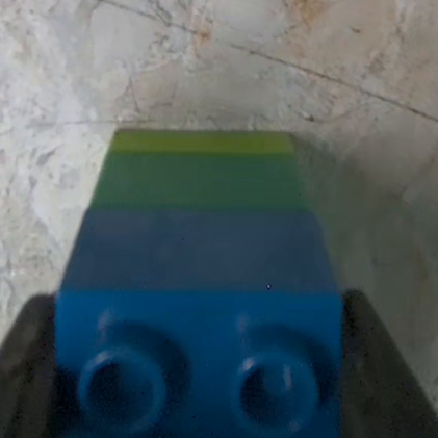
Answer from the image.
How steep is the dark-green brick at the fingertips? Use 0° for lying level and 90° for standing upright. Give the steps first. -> Ends: right (306, 181); left (91, 178)
Axis, left to right (right, down, forward): (1.00, 0.00, 0.05)
Up: (0.03, 0.44, -0.90)
Result: 1°
